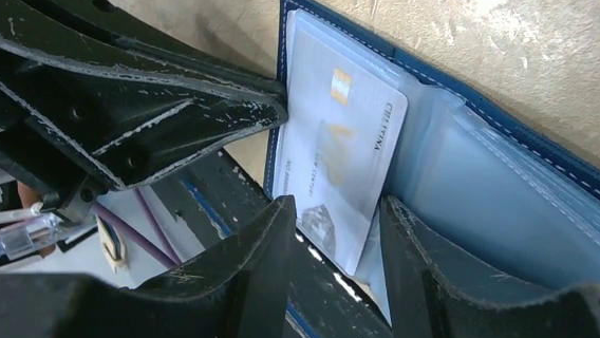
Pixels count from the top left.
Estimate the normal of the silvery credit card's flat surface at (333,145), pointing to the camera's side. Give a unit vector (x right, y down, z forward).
(-0.80, 0.32, -0.50)
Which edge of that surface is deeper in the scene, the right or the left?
the left edge
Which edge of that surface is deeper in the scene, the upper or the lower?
the lower edge
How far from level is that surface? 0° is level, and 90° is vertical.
1 degree
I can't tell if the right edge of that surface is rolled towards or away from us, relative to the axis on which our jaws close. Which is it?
towards us
